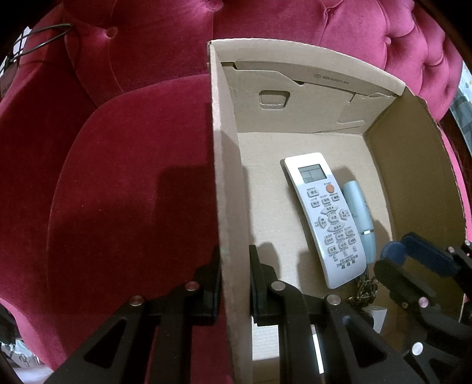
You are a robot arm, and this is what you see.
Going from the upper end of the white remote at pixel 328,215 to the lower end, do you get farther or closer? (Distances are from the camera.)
closer
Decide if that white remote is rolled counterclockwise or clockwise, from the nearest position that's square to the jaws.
counterclockwise
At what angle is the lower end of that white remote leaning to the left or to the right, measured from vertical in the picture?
to the right by 21°
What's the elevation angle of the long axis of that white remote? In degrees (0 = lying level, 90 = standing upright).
3°
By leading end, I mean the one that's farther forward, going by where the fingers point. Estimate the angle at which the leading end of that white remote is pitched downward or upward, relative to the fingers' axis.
upward by 51°
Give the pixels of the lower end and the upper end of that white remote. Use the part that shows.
349,282 and 299,151
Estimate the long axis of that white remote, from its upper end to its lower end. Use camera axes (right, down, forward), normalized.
x=0.24, y=0.87, z=-0.44
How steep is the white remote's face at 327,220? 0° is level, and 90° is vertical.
3°
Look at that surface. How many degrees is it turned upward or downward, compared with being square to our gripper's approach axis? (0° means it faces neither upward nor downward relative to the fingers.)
upward by 38°
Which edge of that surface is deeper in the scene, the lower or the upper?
the upper edge
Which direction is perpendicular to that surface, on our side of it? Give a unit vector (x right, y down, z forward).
x=-0.03, y=-0.44, z=-0.90
